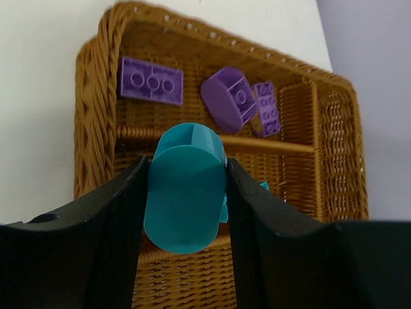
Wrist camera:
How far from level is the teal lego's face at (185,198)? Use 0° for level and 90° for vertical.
43 deg.

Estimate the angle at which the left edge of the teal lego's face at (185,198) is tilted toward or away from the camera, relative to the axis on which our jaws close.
Toward the camera by 2 deg.

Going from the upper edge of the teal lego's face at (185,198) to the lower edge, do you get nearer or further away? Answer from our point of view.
Further away.

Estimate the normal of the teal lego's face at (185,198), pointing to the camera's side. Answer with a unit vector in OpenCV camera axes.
(0.05, 0.33, -0.94)

